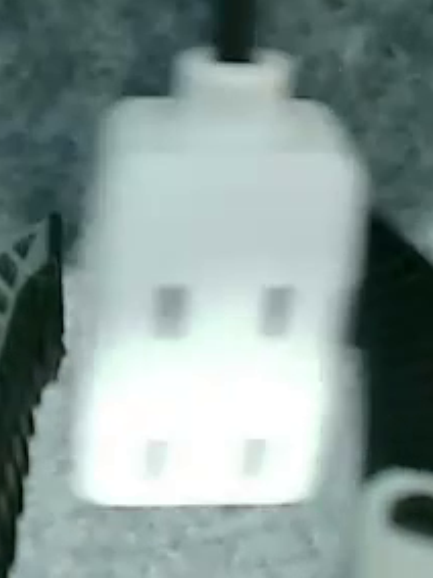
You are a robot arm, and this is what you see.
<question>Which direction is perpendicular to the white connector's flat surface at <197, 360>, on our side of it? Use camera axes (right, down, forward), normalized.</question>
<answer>(0.10, 0.55, -0.83)</answer>
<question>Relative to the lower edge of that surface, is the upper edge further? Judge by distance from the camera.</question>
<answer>No</answer>
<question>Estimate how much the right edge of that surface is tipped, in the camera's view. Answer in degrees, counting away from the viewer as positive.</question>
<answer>6</answer>
